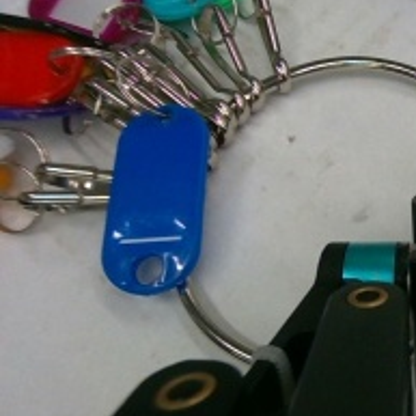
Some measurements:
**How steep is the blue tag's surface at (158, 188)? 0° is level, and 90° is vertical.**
7°

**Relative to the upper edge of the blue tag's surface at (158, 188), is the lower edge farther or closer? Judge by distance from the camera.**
closer

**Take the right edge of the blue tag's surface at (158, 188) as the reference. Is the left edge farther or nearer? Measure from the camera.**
farther

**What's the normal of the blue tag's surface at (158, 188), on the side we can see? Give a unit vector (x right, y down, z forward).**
[-0.38, -0.39, -0.84]

